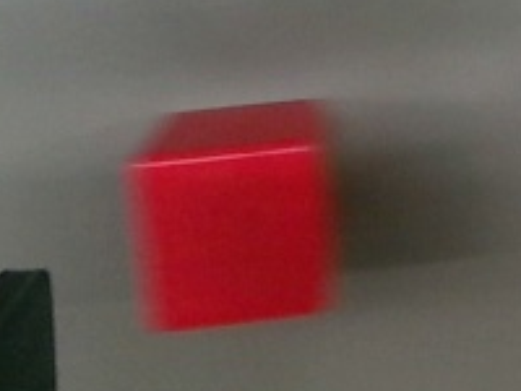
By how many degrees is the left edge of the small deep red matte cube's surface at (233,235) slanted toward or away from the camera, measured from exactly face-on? Away by 6°.
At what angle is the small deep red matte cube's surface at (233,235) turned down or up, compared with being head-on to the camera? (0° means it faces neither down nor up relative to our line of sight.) Down by 21°.
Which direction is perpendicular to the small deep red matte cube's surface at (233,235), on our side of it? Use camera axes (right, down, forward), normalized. [-0.07, 0.32, -0.95]
